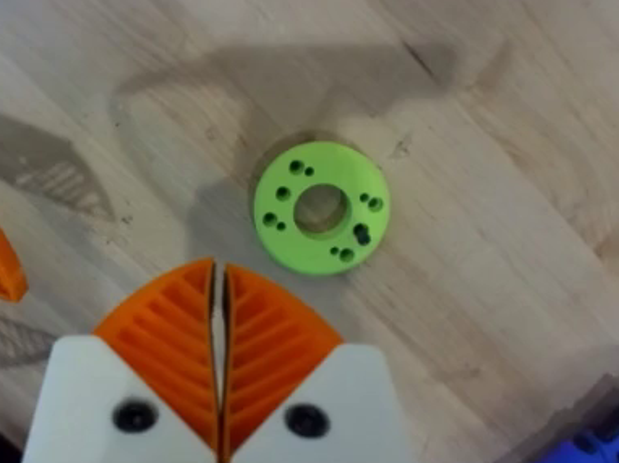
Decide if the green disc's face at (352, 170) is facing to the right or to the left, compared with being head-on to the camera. to the right
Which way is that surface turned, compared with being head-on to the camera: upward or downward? downward
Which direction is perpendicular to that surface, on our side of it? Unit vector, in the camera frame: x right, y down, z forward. x=0.13, y=0.25, z=-0.96
